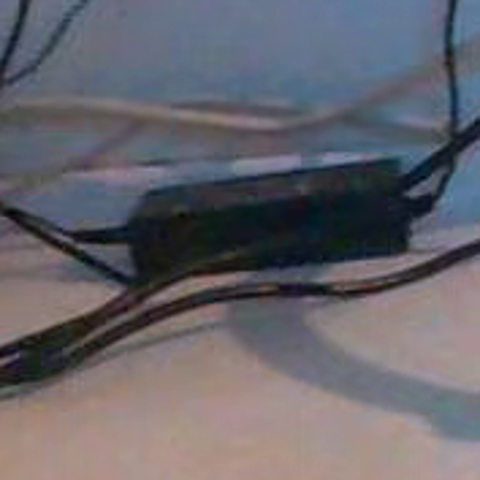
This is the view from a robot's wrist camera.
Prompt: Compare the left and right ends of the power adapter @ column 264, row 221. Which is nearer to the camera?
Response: right

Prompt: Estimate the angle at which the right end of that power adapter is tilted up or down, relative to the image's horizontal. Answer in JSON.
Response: {"direction": "up", "degrees": 6}

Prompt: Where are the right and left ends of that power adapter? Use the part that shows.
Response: column 411, row 207 and column 120, row 235

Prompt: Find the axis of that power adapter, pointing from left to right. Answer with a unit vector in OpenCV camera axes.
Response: x=0.98, y=-0.09, z=-0.16

